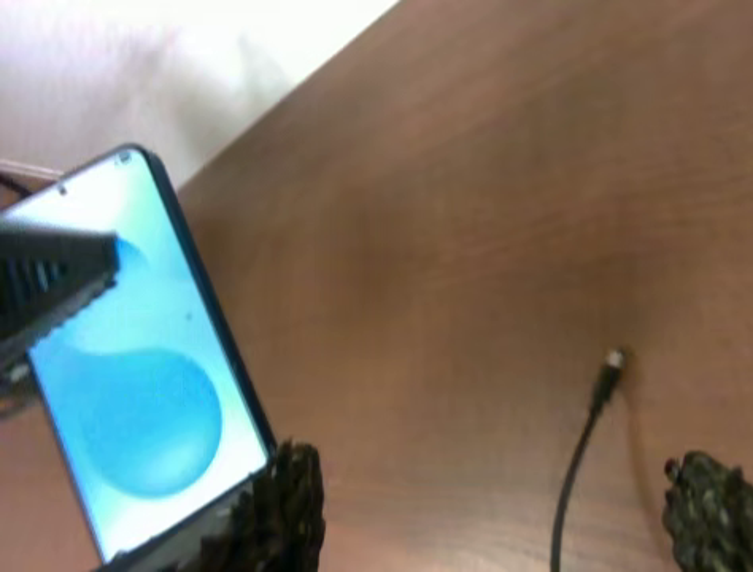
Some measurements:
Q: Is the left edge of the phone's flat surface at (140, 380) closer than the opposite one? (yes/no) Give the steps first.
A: Normal (right, down, forward): (-0.31, -0.10, -0.95)
Result: no
